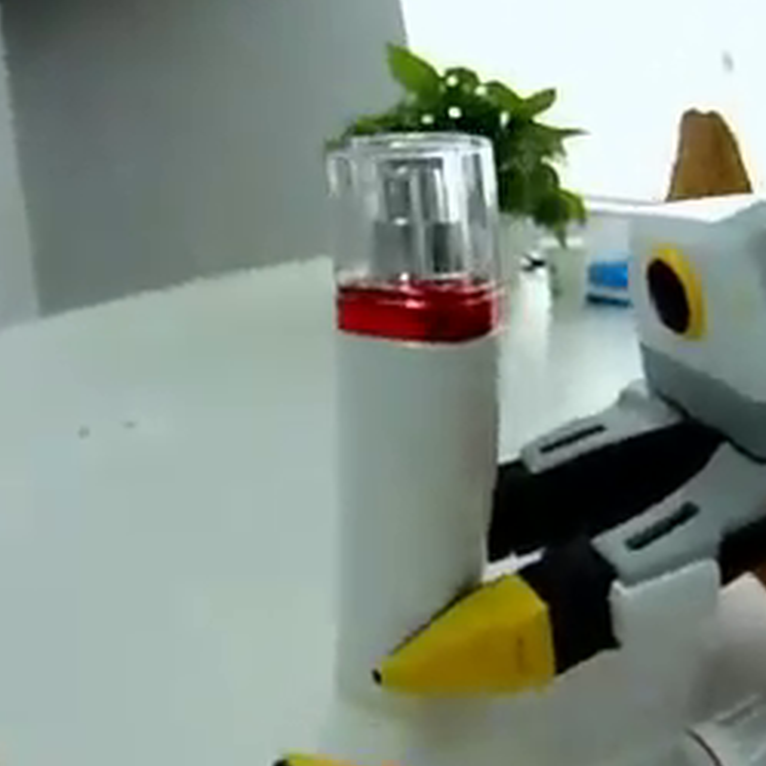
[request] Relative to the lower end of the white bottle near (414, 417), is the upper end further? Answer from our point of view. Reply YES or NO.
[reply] NO
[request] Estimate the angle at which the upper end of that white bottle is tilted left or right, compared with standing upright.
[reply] 4 deg right
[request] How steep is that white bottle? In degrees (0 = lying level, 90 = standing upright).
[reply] 85 deg
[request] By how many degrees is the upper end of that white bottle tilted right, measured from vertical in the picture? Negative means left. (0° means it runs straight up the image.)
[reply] 5
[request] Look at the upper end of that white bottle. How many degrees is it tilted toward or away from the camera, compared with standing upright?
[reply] 4 deg away from the camera
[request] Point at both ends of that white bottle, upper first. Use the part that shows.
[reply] (418, 134) and (373, 698)
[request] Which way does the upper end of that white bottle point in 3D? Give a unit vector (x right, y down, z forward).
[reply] [0.06, -0.98, -0.21]
